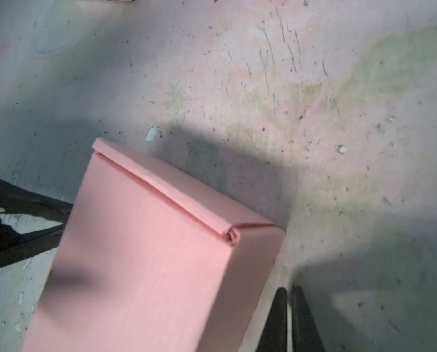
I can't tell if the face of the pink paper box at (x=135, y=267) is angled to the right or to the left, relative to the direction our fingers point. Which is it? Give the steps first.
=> Normal (right, down, forward): [-0.63, -0.16, -0.76]
Fingers: [0.28, -0.42, 0.86]
Result: Left.
